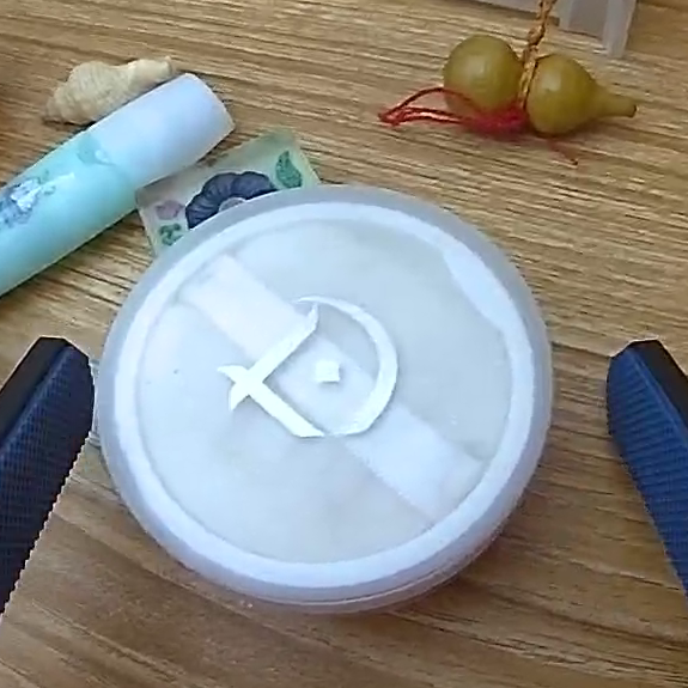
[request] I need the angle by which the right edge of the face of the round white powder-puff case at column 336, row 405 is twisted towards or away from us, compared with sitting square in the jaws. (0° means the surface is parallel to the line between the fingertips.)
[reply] Towards us by 6 degrees
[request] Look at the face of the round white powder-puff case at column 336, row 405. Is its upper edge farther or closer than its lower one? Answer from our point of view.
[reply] Farther
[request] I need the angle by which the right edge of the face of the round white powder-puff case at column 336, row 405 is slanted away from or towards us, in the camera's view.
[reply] Towards us by 7 degrees
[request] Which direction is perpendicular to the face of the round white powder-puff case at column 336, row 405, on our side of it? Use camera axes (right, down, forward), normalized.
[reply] (-0.11, -0.42, -0.90)
